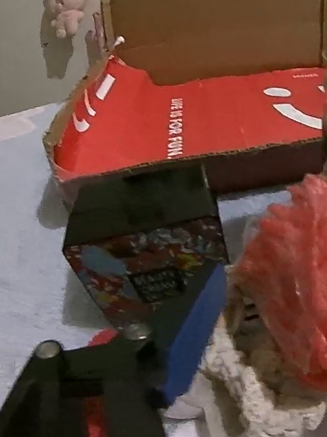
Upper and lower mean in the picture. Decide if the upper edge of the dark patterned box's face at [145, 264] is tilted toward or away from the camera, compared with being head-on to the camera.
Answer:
toward
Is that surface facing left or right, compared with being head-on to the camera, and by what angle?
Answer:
0°
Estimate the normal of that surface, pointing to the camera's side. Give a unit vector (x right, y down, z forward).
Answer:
[0.03, 0.63, -0.77]
